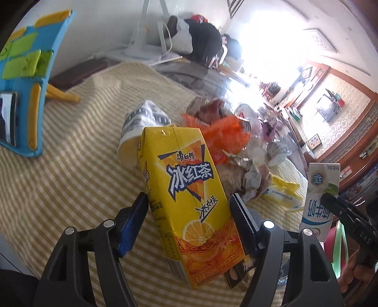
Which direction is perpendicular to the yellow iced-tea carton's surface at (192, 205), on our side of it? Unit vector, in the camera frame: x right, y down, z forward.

x=0.41, y=-0.43, z=-0.80

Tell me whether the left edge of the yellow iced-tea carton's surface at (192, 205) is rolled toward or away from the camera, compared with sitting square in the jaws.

Toward.

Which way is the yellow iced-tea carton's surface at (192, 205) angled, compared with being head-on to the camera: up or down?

Up.

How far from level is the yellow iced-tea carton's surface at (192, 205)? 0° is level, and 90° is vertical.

11 degrees.

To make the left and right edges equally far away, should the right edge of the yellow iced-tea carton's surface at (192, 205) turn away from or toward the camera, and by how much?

Turn it 26 degrees toward the camera.

